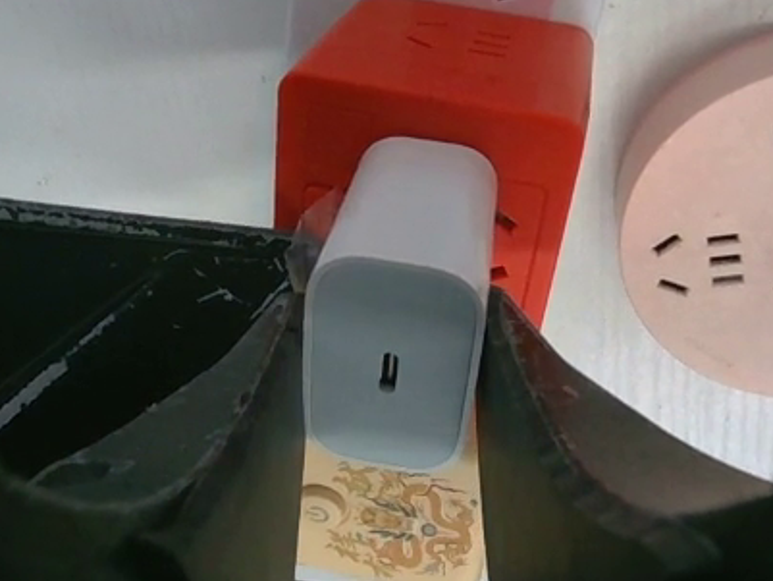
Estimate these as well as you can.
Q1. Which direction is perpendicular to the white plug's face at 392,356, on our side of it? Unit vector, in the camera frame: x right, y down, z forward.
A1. (-0.18, 0.49, -0.85)

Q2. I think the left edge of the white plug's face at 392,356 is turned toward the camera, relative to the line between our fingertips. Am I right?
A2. no

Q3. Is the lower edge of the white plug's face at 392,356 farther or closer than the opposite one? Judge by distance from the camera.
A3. farther

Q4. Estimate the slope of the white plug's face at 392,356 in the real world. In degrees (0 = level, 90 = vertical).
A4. 6 degrees

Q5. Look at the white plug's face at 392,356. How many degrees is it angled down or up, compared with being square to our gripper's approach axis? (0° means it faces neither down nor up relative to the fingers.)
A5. 26 degrees up

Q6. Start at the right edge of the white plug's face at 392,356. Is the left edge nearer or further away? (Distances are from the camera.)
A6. further away

